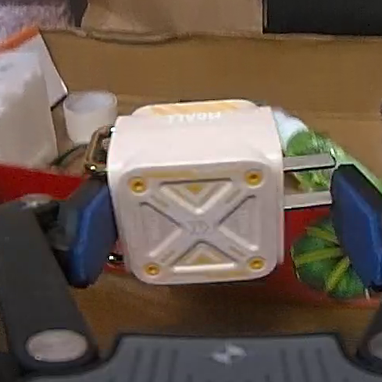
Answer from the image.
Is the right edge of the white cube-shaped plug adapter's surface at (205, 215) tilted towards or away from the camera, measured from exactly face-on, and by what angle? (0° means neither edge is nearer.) 4 deg away from the camera
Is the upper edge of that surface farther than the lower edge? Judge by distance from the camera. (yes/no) no
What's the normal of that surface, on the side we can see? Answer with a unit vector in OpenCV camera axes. [0.03, 0.52, -0.85]
